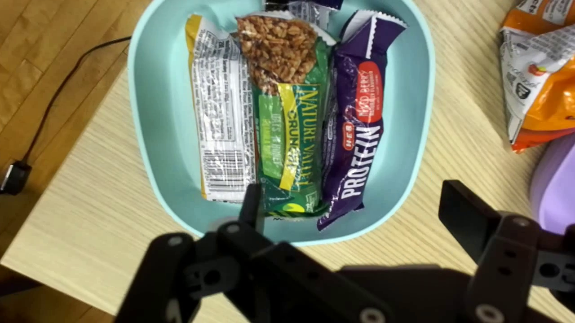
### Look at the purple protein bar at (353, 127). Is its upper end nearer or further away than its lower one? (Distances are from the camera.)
nearer

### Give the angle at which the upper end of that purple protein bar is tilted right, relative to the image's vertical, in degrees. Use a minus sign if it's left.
7

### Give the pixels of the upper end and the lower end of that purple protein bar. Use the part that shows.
(368, 10) and (339, 234)

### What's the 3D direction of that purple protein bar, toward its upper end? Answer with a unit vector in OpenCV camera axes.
x=0.04, y=-0.90, z=-0.42

